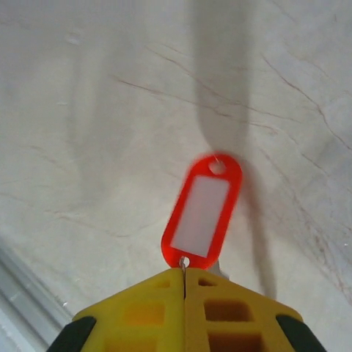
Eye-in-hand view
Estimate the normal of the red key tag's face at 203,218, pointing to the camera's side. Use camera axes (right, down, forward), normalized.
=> (-0.05, -0.36, -0.93)
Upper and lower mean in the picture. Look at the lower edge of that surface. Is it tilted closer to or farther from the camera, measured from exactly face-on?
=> closer
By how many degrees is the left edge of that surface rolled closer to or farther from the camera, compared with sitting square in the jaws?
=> farther by 1°
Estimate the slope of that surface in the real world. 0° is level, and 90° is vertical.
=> 42°
